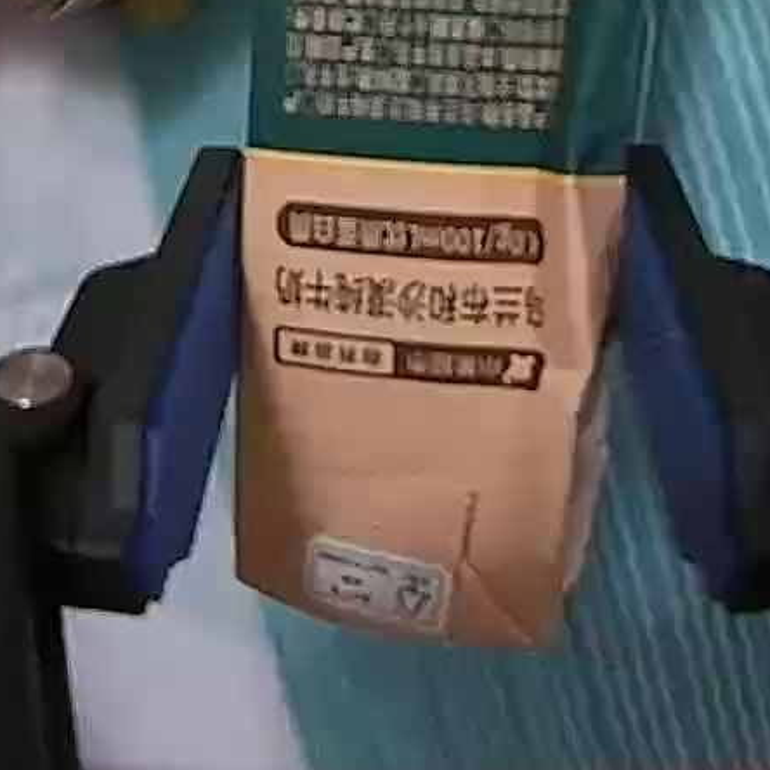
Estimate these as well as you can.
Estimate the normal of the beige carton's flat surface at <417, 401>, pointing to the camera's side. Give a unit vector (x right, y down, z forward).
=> [-0.23, 0.34, -0.91]
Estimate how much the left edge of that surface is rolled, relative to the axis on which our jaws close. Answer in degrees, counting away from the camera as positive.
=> 11
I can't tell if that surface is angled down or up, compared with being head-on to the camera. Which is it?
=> down
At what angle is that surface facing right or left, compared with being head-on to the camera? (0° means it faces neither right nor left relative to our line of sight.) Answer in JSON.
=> {"direction": "left", "degrees": 12}
